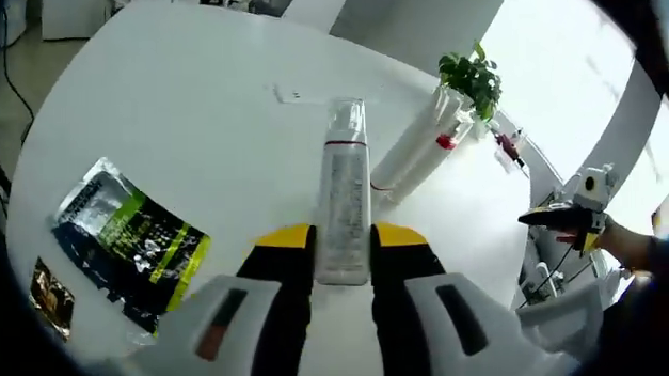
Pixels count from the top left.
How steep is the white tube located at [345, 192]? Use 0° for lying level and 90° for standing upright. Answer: 17 deg.
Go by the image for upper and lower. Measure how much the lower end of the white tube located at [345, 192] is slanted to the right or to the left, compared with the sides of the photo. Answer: Left by 2 deg.
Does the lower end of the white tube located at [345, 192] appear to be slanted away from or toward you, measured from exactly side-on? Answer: Toward.
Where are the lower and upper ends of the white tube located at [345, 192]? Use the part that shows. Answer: [341, 284] and [346, 98]
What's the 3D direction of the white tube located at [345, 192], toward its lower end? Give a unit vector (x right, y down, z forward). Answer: (-0.05, 0.92, -0.38)
